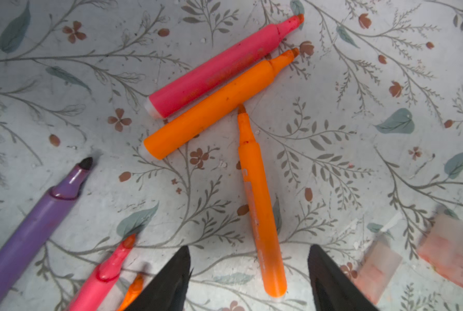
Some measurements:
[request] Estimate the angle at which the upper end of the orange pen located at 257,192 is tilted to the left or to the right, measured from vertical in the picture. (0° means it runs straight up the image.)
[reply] 12 deg to the left
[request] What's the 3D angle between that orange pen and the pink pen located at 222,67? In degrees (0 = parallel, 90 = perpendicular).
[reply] 70 deg
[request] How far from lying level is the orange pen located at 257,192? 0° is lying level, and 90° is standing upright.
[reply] 3 deg
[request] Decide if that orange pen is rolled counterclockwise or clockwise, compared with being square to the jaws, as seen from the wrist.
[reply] counterclockwise
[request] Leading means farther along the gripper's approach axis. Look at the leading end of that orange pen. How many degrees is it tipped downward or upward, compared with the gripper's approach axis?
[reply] 60 deg upward
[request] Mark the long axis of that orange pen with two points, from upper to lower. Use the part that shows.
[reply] 239,105 and 279,298
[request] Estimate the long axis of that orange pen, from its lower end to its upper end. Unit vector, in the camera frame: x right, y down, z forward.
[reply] [-0.21, -0.97, 0.08]
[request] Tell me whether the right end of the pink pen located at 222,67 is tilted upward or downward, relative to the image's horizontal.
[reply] upward
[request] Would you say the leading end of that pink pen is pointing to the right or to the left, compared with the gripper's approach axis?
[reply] to the right
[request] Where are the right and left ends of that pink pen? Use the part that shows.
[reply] 303,18 and 148,112
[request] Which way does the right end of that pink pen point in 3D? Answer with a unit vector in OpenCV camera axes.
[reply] [0.84, -0.54, 0.02]
